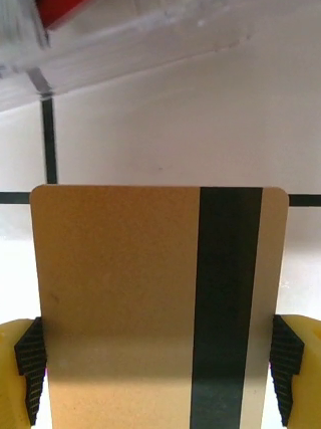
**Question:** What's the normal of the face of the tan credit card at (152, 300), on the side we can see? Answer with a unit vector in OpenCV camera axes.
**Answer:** x=0.05, y=0.35, z=-0.94

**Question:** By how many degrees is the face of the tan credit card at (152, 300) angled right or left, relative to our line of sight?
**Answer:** 2 deg right

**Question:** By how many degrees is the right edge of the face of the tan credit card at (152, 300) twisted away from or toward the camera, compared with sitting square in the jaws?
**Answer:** 1 deg away

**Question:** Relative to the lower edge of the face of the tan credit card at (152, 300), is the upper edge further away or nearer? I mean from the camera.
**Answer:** nearer

